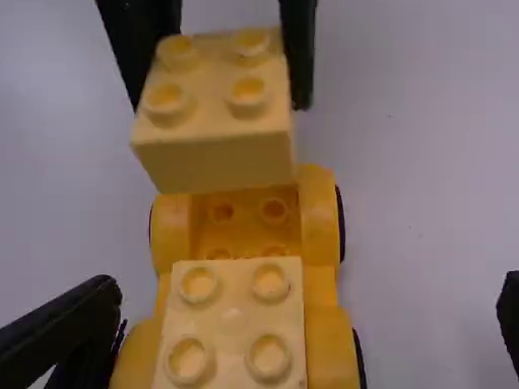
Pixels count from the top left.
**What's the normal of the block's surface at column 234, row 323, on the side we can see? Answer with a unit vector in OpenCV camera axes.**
(-0.09, -0.59, -0.80)

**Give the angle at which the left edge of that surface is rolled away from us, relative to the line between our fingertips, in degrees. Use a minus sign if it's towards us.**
-1

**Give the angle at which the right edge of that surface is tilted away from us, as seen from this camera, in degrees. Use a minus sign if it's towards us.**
-9

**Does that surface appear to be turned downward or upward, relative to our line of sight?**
Up

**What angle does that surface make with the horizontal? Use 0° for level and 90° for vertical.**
1°

